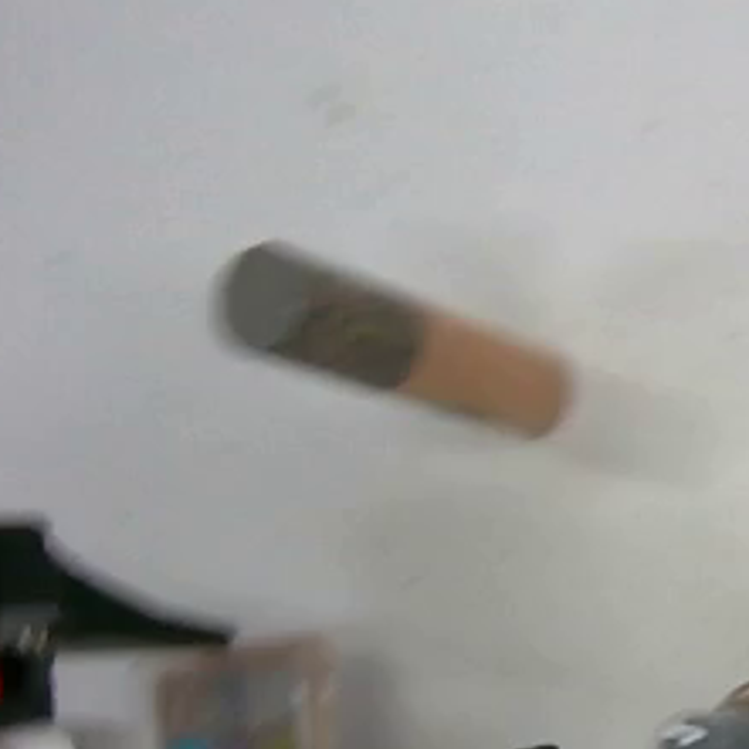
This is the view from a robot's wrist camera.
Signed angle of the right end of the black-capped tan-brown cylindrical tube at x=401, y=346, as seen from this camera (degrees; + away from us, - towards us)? 44
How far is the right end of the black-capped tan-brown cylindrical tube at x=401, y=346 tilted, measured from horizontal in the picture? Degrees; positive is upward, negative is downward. -19
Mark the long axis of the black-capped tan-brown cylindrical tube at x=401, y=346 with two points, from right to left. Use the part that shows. x=567, y=404 and x=218, y=282
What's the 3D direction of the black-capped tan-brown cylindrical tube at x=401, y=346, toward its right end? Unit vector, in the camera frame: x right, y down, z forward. [0.70, 0.22, 0.68]
